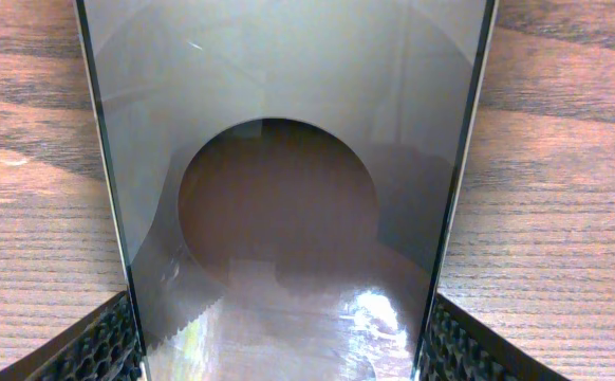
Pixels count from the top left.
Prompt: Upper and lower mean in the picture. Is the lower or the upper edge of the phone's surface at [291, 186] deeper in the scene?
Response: Lower

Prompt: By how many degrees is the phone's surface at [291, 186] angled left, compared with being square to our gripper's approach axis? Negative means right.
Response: 1

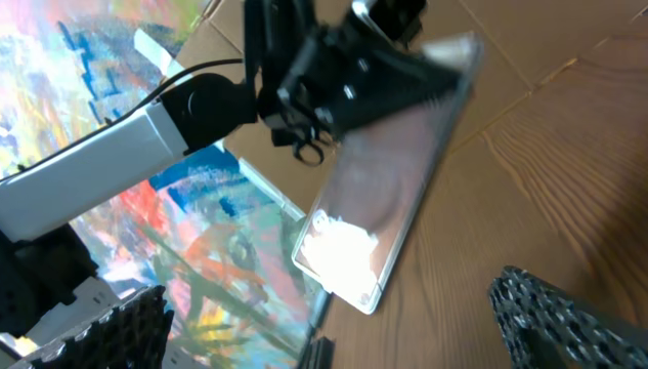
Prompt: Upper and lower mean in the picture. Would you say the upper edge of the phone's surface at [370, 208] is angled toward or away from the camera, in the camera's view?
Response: Away

